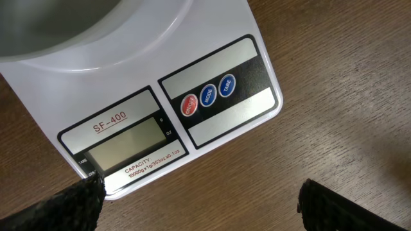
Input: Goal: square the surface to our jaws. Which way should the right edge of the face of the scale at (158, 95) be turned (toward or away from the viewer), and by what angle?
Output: Turn it toward the viewer by 9°
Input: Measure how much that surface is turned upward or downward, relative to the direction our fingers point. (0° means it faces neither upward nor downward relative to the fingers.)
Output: Up by 11°
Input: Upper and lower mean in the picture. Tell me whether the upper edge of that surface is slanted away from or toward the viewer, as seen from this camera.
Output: Toward
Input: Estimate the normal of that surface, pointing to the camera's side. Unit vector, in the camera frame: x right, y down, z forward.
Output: (0.15, 0.26, -0.95)
